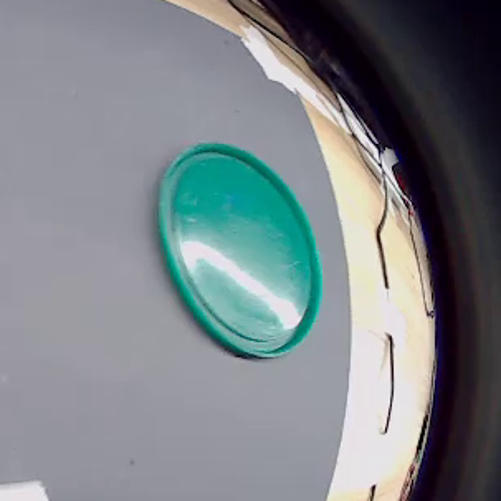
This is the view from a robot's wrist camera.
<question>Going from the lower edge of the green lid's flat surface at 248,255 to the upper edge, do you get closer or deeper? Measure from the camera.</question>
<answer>deeper</answer>
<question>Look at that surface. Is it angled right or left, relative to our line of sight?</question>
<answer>right</answer>
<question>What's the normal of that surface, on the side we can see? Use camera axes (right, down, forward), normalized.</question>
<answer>x=0.54, y=-0.31, z=-0.79</answer>
